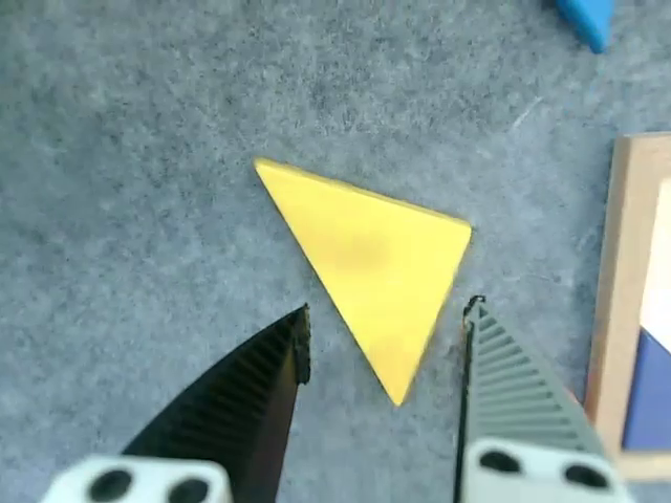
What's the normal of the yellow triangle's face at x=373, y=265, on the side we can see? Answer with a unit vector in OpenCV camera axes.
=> [-0.07, 0.32, -0.95]
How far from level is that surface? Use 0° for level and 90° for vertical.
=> 1°.
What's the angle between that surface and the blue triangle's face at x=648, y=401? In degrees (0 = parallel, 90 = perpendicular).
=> 1°.
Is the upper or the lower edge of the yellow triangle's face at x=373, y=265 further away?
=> Lower.
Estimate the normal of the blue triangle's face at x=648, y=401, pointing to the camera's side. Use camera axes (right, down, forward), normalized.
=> [-0.08, 0.33, -0.94]
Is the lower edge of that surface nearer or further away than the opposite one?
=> Further away.
